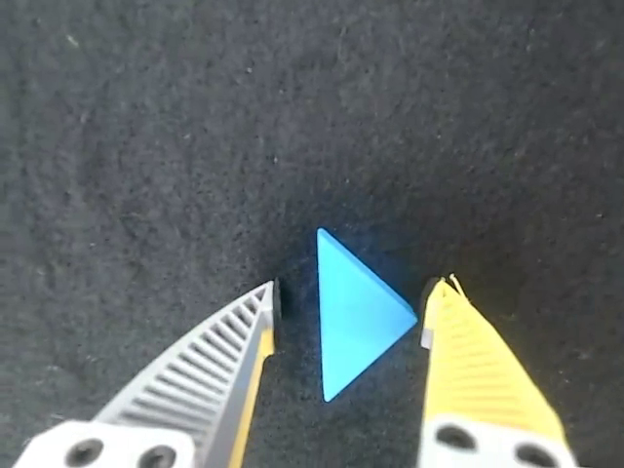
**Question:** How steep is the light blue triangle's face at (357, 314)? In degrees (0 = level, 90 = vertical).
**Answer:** 4°

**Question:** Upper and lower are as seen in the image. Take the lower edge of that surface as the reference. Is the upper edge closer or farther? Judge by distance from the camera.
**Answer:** Closer

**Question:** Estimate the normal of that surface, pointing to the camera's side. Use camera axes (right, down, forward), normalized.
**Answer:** x=0.04, y=0.24, z=-0.97

